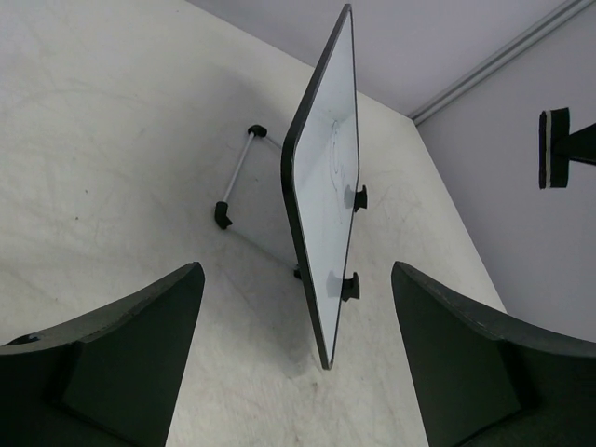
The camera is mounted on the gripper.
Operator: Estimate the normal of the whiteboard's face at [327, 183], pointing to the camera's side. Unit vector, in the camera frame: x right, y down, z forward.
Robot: x=0.97, y=0.02, z=-0.25
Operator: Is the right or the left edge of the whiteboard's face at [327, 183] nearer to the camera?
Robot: Left.
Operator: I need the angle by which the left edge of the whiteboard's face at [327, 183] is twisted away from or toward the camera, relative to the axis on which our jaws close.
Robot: Toward by 76 deg.
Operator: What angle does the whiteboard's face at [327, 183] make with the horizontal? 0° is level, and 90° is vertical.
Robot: 40 deg.
